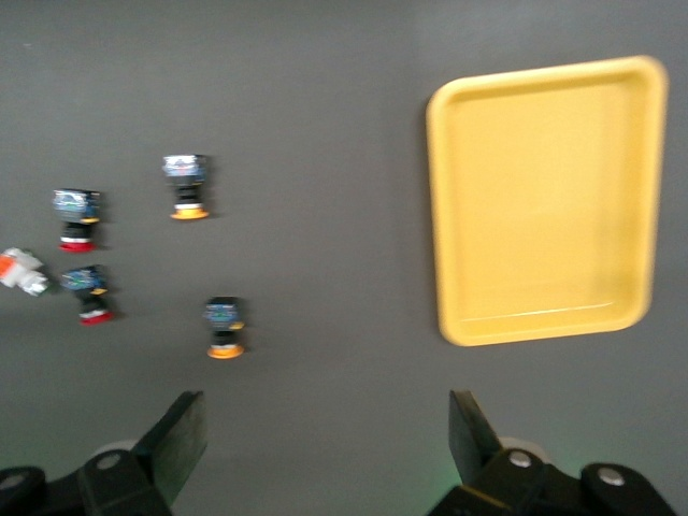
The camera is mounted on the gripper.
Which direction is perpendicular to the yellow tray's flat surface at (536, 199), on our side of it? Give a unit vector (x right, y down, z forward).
[-0.01, 0.28, -0.96]

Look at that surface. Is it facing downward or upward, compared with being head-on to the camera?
downward

